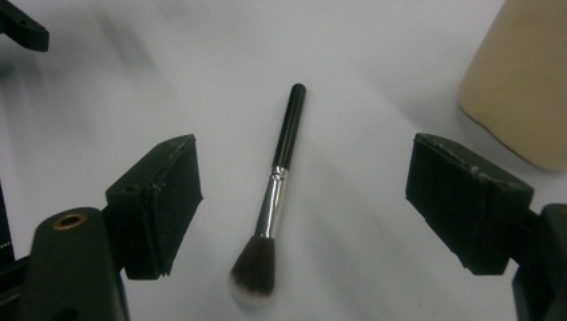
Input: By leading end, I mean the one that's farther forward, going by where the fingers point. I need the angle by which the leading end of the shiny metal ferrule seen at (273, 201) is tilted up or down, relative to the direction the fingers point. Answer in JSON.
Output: {"direction": "up", "degrees": 42}
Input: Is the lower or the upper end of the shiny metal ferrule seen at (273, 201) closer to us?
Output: Lower.
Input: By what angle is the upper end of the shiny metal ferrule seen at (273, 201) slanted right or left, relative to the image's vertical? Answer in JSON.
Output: {"direction": "right", "degrees": 13}
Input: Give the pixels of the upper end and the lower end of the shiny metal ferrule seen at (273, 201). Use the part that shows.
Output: (281, 166) and (264, 237)
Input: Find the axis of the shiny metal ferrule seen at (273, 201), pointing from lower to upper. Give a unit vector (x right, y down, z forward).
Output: x=0.20, y=-0.85, z=0.49
